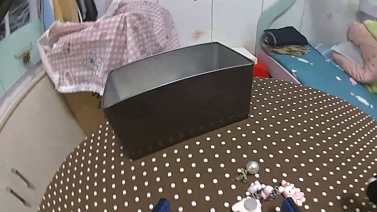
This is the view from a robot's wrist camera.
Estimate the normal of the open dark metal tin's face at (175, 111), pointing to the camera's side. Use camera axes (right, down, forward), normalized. [0.32, 0.52, -0.80]
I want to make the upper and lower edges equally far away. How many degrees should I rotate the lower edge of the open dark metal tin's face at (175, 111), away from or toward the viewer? Turn it 34° toward the viewer.
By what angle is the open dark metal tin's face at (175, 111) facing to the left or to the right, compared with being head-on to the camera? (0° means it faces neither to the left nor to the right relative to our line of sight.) 18° to the right.
